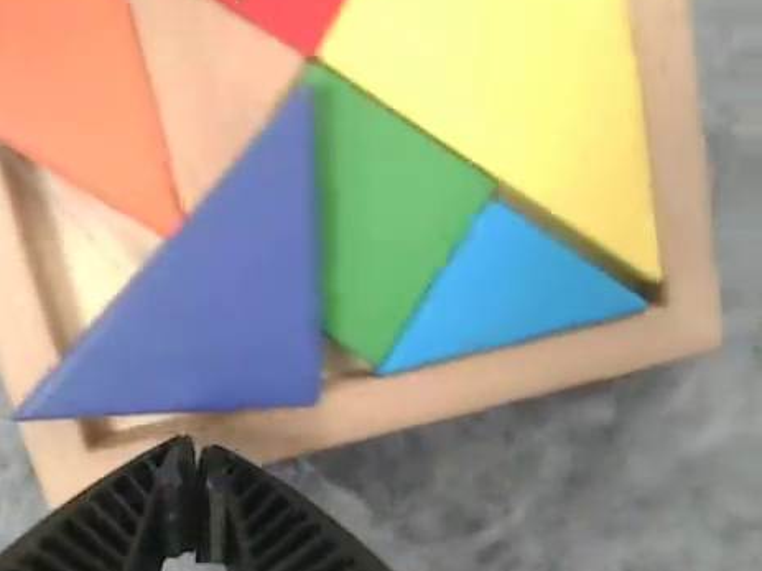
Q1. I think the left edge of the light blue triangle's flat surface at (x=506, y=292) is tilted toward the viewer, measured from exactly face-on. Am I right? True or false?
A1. True.

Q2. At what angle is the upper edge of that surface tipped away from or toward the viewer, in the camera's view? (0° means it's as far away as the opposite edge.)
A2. Toward by 10°.

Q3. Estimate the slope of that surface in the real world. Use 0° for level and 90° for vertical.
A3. 2°.

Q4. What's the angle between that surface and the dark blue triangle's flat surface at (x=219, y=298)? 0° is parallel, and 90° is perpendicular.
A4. 3°.

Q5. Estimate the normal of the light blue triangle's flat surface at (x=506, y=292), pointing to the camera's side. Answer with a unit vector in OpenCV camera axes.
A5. [0.24, 0.14, -0.96]

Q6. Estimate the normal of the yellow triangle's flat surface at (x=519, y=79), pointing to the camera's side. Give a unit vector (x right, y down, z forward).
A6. [0.24, 0.15, -0.96]

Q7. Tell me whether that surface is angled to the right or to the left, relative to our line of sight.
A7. Right.

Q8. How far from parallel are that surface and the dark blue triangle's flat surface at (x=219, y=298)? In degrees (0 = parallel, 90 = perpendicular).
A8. 3°.

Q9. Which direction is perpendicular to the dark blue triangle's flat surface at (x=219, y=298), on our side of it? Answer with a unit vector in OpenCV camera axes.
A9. [0.30, 0.15, -0.94]

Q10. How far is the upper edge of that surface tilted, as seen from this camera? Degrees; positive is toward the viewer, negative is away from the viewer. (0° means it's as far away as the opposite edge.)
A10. 10

